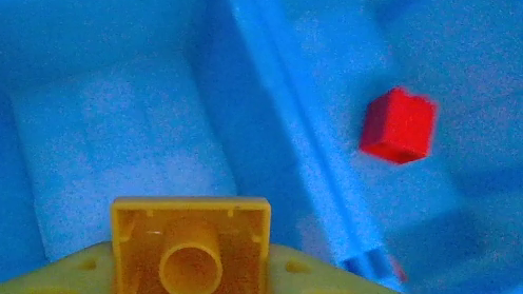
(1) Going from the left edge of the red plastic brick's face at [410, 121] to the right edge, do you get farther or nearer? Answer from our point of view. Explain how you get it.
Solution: Normal (right, down, forward): [0.27, -0.18, -0.95]
Result: Farther
